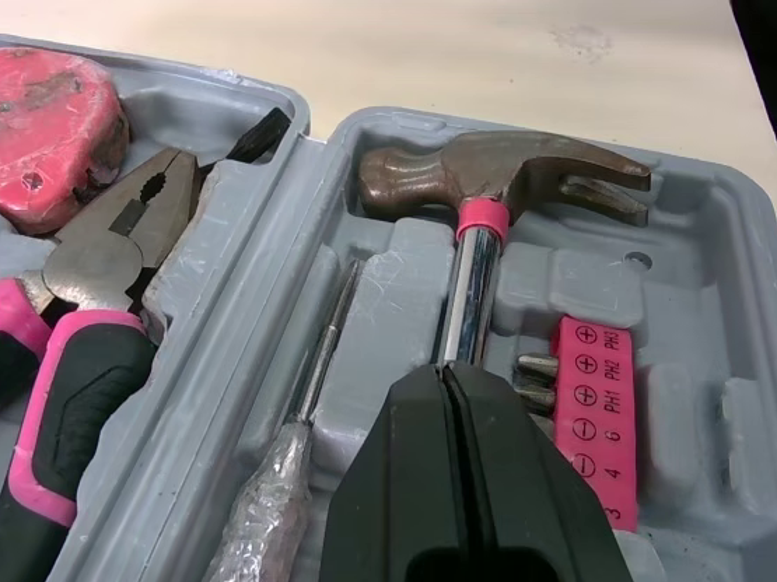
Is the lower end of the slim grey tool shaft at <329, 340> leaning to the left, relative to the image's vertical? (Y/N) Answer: Y
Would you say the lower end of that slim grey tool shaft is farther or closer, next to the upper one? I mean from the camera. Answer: Closer
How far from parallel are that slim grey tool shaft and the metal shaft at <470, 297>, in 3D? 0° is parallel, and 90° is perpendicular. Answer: 5°
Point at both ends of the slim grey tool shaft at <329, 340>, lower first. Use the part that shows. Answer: <300, 420> and <358, 260>
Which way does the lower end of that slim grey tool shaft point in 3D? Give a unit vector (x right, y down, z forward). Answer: x=-0.23, y=0.74, z=-0.63
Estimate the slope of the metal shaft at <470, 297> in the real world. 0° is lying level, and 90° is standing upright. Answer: 0°
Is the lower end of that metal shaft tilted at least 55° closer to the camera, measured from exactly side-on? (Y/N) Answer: N
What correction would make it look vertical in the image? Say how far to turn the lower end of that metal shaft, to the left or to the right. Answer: Turn it right by 10°
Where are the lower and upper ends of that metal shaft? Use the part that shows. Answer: <458, 365> and <483, 227>
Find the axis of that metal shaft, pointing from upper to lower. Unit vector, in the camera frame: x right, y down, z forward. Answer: x=-0.22, y=0.80, z=-0.55
